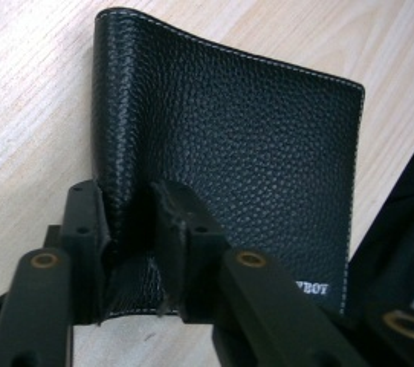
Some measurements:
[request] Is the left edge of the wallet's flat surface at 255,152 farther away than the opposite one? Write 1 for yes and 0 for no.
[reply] 0
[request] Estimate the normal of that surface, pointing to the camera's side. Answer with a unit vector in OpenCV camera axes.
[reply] [0.53, -0.02, -0.85]
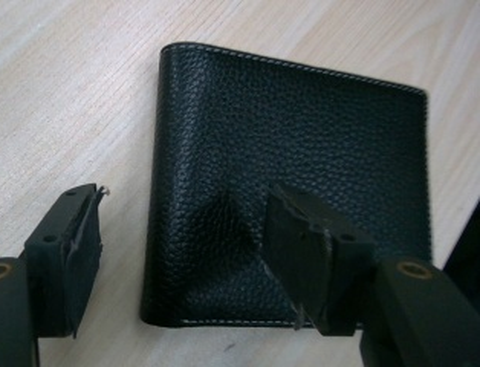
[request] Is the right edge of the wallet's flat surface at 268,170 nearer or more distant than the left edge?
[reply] more distant
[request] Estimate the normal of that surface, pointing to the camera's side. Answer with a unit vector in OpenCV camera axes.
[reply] [0.42, -0.13, -0.90]
